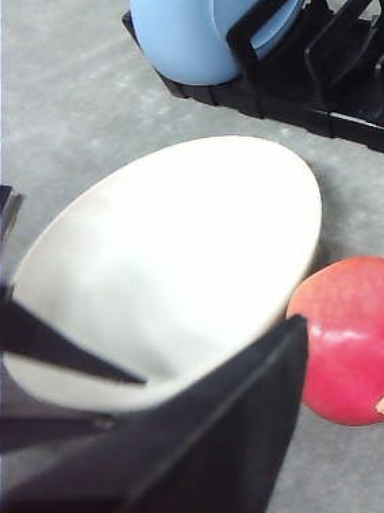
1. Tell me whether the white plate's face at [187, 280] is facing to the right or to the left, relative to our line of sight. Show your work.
Normal (right, down, forward): x=-0.47, y=-0.53, z=-0.70
Result: To the left.
